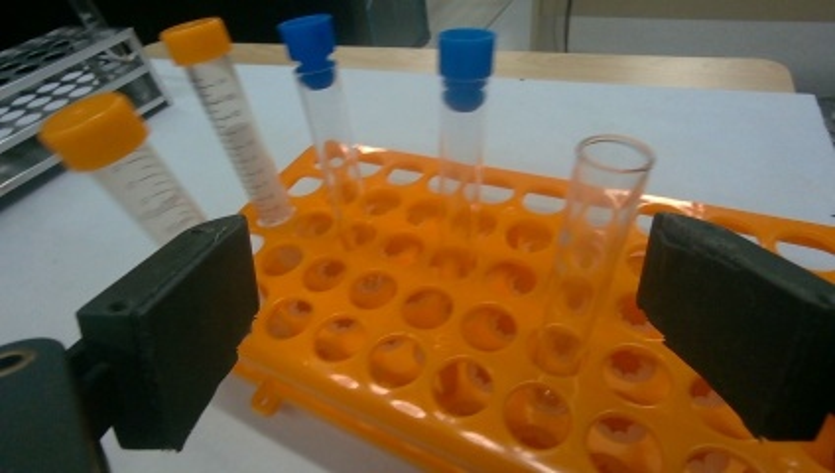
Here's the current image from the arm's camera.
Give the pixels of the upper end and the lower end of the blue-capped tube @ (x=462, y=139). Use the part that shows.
(x=466, y=28) and (x=459, y=240)
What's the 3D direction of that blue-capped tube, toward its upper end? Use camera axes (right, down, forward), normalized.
x=-0.04, y=-0.73, z=-0.68
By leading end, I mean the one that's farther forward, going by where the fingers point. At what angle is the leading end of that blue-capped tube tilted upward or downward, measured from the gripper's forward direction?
Down by 65 degrees
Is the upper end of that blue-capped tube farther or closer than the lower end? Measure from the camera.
Closer
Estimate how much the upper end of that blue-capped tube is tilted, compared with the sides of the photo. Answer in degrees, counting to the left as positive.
-2
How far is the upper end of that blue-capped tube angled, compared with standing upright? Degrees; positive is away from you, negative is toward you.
2
